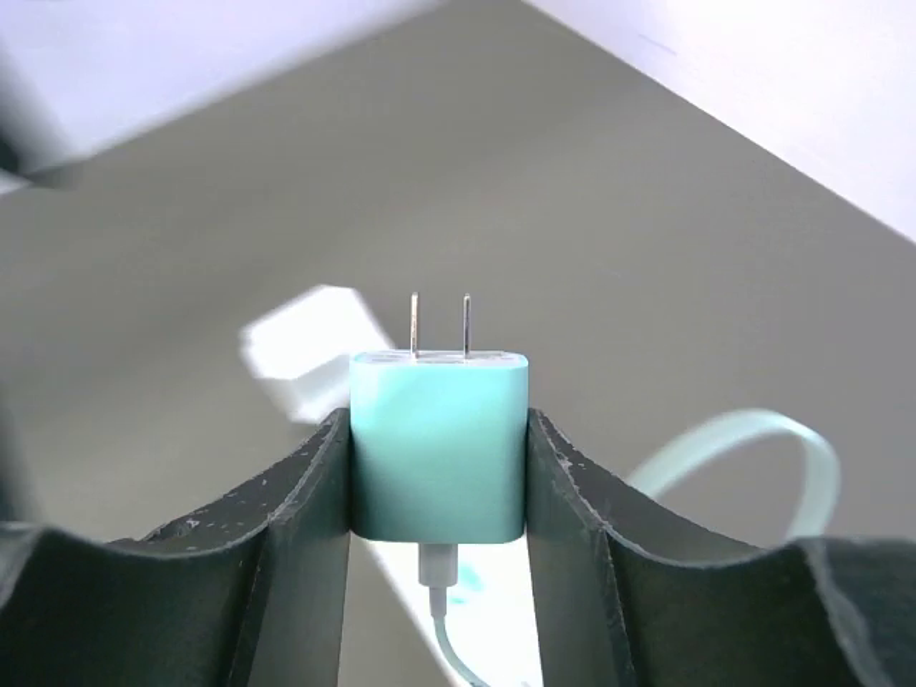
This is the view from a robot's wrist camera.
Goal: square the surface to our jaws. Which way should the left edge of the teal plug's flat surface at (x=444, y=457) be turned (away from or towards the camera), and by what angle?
Turn it 1 degree away from the camera.
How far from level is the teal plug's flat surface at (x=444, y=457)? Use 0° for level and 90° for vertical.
35 degrees.
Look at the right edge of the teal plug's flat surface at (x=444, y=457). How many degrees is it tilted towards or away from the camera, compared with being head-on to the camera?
0 degrees.
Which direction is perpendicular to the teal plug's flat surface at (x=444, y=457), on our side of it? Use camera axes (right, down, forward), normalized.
x=0.03, y=0.07, z=-1.00
